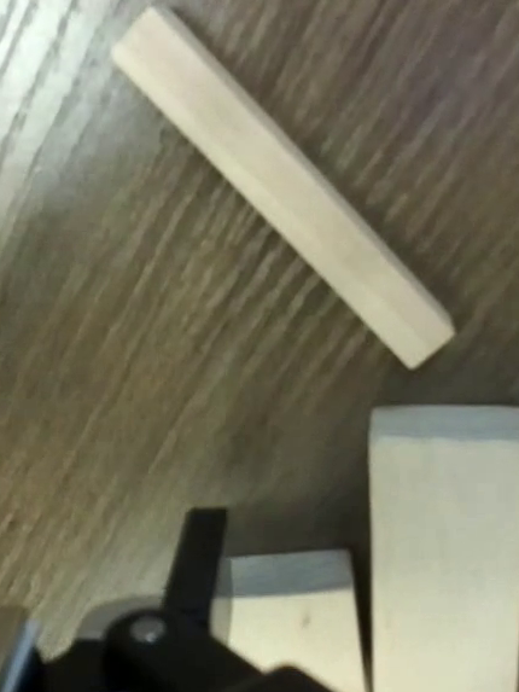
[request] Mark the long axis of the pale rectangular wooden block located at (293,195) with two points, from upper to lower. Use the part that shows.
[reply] (134,23) and (436,351)
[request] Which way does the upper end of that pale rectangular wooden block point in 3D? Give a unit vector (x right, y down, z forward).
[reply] [-0.70, -0.70, -0.13]
